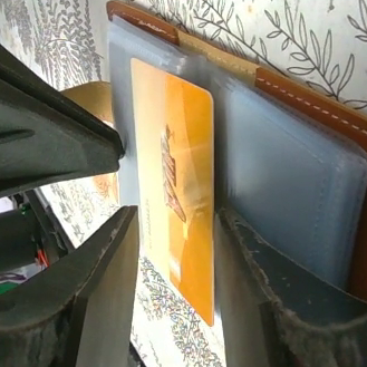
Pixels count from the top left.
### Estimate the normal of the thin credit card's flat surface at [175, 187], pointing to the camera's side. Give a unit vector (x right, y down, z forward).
[-0.86, 0.25, -0.45]

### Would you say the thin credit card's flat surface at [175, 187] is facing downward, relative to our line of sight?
Yes

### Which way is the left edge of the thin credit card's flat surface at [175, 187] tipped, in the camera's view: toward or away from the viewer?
Away from the viewer

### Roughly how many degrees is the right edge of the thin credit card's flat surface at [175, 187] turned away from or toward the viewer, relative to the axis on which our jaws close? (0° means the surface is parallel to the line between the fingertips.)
Toward the viewer by 59 degrees

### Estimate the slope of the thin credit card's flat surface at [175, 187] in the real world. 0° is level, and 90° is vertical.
2 degrees

